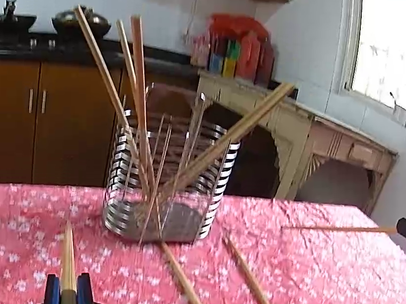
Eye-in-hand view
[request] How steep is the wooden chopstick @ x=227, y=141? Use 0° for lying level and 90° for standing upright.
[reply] 51 deg
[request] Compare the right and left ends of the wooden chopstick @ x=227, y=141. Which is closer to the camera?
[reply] left
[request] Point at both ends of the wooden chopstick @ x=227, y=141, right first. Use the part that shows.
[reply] x=290, y=82 and x=160, y=198
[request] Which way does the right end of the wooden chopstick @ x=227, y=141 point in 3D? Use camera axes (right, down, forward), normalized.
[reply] x=0.76, y=-0.64, z=0.11
